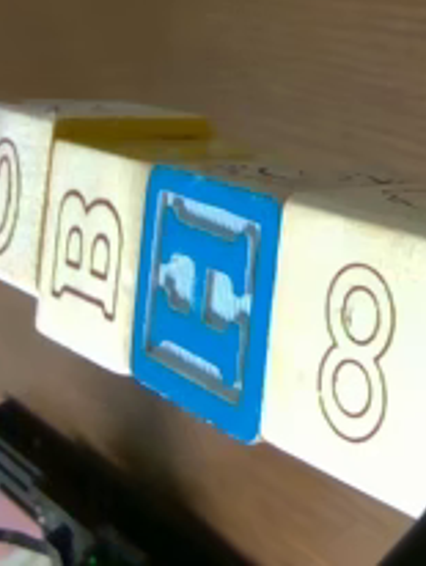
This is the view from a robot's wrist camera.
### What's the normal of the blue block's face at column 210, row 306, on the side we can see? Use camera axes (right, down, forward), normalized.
[-0.83, 0.10, -0.56]

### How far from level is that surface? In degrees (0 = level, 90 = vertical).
20°.

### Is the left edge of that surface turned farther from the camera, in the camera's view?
Yes.

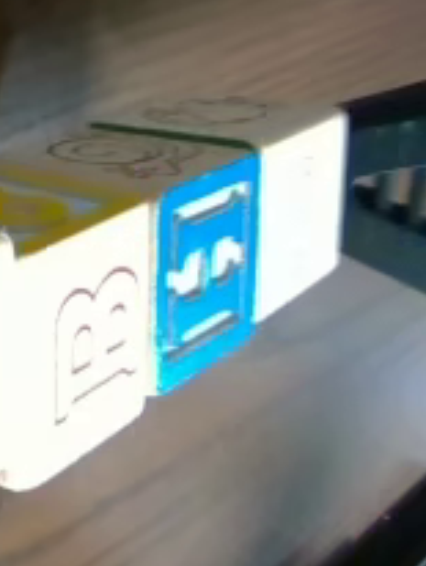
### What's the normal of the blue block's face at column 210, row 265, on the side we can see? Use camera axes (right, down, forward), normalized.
[0.88, 0.20, -0.42]

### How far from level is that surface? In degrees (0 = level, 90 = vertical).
11°.

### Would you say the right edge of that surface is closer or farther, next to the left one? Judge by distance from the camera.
Farther.

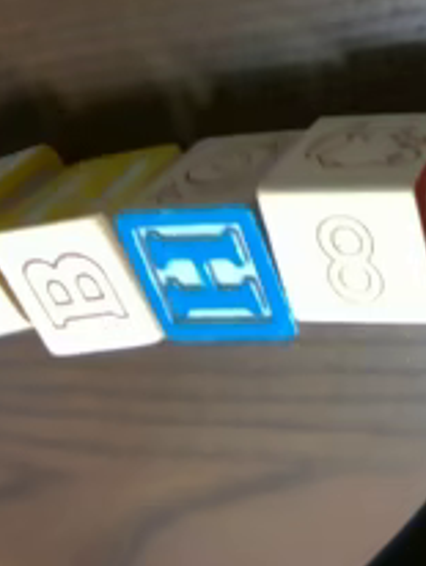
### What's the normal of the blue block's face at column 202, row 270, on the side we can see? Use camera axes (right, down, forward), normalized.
[-0.47, 0.56, -0.68]

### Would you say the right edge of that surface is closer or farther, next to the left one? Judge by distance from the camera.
Closer.

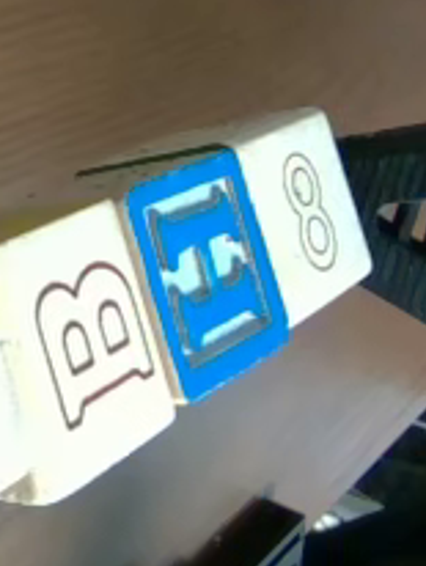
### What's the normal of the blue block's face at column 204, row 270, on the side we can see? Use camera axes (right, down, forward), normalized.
[0.86, -0.13, -0.50]

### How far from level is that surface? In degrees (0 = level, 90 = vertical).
23°.

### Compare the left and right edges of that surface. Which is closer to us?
Left.

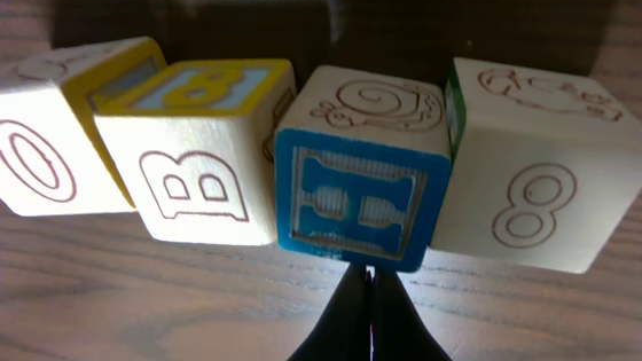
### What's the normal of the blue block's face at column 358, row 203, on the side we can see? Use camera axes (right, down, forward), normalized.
[-0.23, 0.58, -0.78]

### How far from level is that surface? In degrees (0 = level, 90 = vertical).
1°.

